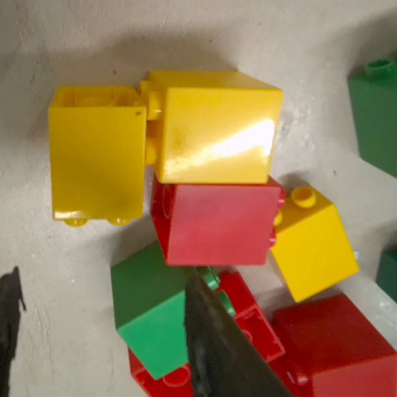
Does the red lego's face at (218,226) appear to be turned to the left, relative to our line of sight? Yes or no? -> no
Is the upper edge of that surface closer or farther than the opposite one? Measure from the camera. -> closer
